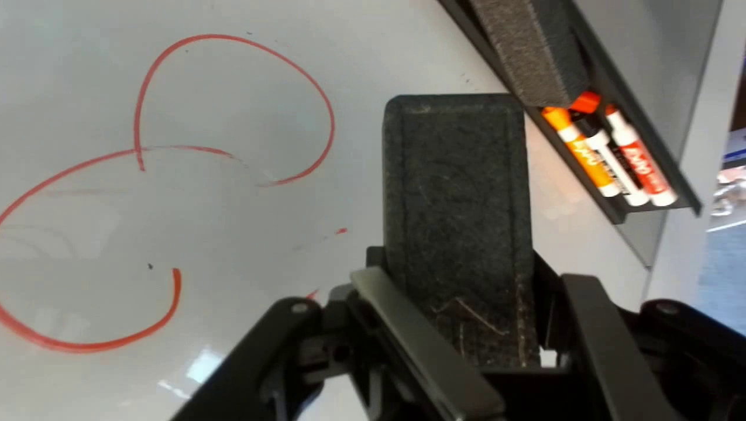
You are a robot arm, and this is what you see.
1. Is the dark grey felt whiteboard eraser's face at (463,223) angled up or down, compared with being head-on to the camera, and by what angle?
3° up
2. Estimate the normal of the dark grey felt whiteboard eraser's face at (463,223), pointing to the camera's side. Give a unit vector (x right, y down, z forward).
(0.02, -0.09, -1.00)
